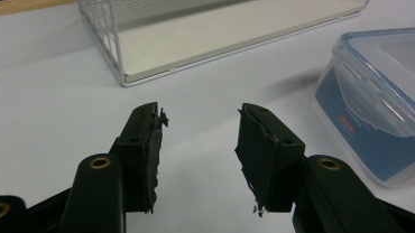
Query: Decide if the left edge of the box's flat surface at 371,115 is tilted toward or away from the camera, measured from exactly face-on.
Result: Away
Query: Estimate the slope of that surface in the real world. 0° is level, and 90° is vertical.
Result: 86°
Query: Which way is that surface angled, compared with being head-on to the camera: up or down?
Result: Down
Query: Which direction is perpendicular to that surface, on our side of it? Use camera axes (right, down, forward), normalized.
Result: [-0.94, 0.20, -0.26]
